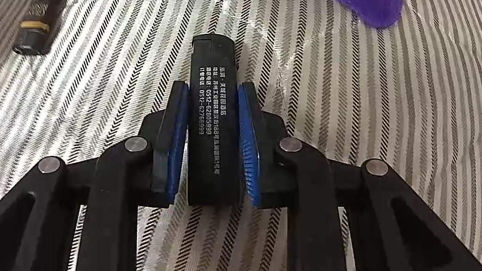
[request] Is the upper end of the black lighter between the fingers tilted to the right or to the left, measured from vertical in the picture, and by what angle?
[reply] To the left by 1 degree
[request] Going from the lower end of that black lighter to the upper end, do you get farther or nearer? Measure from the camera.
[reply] Farther
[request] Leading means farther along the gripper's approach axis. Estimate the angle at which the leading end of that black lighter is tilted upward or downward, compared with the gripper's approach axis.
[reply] Upward by 37 degrees
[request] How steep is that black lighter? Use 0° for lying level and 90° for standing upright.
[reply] 1 degree
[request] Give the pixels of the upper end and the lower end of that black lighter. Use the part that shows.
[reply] (211, 33) and (214, 207)
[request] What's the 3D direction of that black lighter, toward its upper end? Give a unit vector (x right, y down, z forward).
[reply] (-0.06, -0.97, 0.25)
